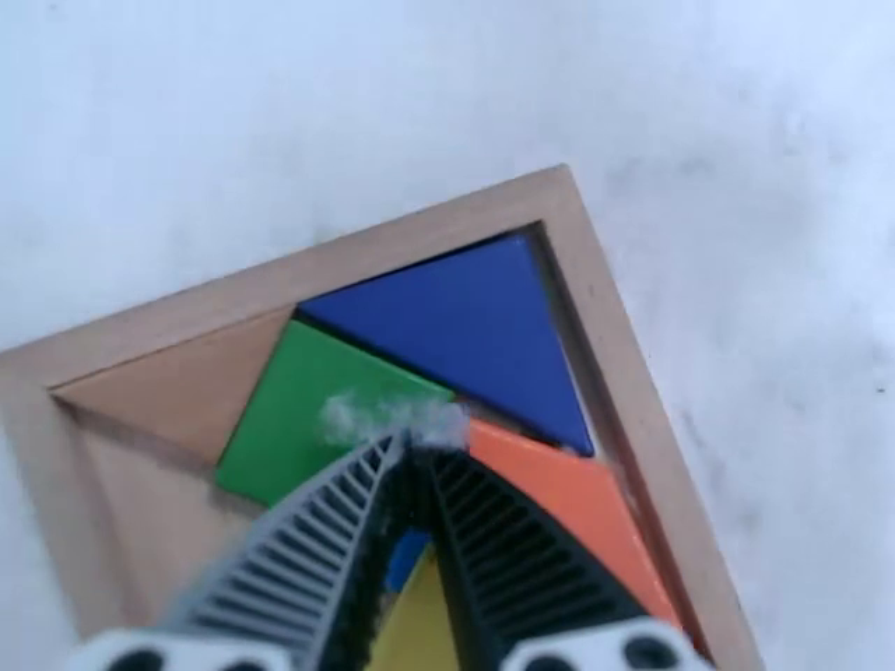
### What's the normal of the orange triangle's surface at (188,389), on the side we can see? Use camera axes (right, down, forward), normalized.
x=0.11, y=0.10, z=-0.99

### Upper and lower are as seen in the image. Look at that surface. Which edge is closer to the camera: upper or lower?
the upper edge

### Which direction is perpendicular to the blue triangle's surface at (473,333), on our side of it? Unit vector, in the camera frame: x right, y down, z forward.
x=0.09, y=-0.01, z=-1.00

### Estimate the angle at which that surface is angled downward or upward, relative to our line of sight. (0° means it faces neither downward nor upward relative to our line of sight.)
1 degree upward

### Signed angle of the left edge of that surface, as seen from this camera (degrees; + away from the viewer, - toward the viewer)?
-8

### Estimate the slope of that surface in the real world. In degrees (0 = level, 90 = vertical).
3 degrees

